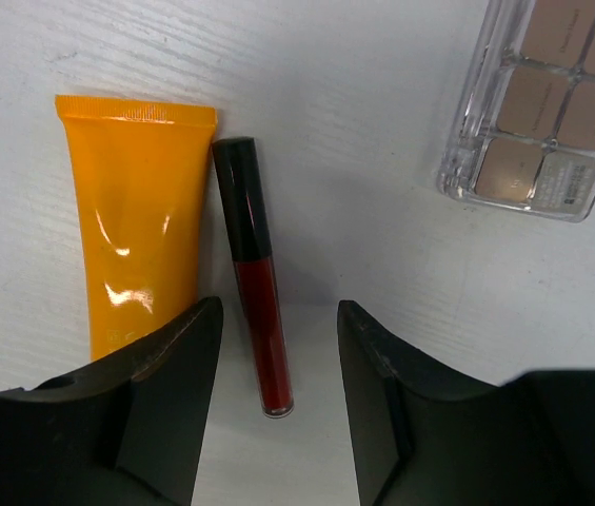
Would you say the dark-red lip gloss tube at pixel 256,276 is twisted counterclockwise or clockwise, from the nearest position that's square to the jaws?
Counterclockwise.
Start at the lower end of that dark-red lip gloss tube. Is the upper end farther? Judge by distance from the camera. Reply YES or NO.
NO
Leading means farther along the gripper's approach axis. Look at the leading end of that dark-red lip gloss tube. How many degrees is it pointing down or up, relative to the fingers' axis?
61° up.
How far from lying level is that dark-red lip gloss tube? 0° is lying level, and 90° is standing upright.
0°.
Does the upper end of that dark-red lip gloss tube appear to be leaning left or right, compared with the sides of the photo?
Left.
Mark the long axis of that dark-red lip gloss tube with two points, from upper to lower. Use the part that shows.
231,138 and 281,416
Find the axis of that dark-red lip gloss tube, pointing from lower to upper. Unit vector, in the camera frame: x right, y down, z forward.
x=-0.13, y=-0.93, z=-0.35
